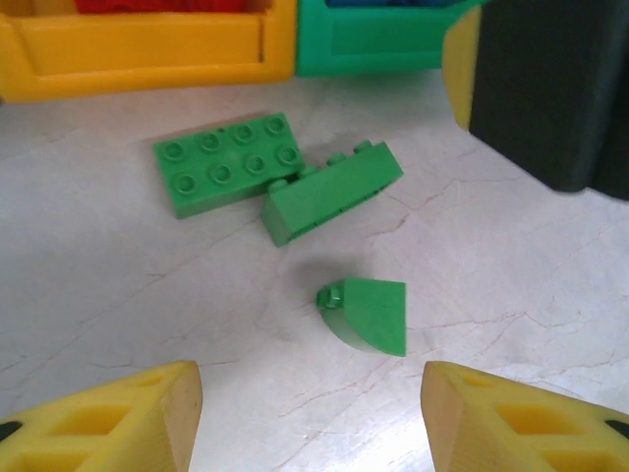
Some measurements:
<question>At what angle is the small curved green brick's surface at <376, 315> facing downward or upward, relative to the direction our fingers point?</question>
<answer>39° up</answer>
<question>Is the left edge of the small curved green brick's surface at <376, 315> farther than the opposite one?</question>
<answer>no</answer>
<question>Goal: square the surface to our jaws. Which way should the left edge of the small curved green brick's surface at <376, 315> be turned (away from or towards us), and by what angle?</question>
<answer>turn it 15° away from us</answer>
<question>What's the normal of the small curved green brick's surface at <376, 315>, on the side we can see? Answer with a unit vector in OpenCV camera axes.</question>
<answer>(0.26, -0.22, -0.94)</answer>
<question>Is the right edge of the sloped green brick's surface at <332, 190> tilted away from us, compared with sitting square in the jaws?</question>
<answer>yes</answer>
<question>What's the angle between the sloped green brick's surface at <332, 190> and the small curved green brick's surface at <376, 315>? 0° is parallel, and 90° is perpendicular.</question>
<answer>2°</answer>
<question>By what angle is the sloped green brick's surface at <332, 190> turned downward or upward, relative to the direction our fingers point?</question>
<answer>38° up</answer>
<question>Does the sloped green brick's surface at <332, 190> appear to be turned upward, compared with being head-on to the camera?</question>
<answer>yes</answer>
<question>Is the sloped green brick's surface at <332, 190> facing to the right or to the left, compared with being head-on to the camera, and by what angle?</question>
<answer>20° right</answer>
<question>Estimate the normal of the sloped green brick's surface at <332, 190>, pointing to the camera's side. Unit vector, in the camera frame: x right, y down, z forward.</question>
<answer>(0.28, -0.20, -0.94)</answer>
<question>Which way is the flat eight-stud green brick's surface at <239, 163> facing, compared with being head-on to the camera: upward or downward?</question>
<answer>up</answer>
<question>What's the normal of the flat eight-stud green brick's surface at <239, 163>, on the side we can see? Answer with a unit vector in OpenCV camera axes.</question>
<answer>(0.27, -0.25, -0.93)</answer>
